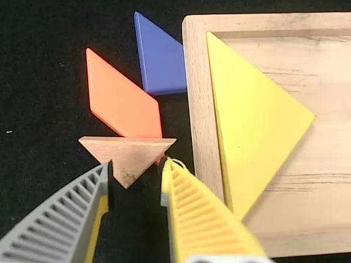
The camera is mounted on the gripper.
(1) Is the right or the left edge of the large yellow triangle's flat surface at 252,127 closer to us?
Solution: Left
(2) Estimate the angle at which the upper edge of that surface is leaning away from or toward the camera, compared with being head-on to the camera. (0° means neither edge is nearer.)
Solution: 13 degrees away
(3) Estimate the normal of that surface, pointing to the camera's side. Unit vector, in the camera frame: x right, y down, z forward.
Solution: x=0.11, y=-0.21, z=-0.97
